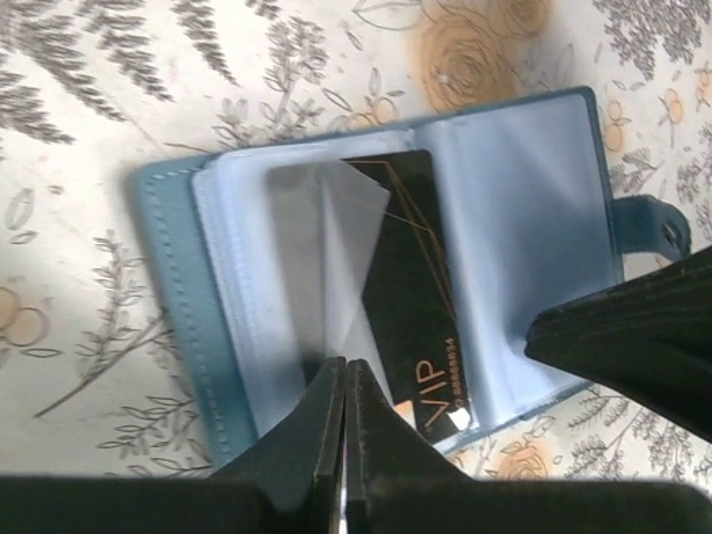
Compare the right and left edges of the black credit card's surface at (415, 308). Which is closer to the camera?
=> Left.
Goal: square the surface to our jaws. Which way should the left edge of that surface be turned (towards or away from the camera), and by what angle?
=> Turn it away from the camera by 32°.
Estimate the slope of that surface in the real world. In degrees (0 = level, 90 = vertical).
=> 1°.
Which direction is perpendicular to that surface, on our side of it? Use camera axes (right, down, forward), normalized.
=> (0.54, -0.02, -0.84)
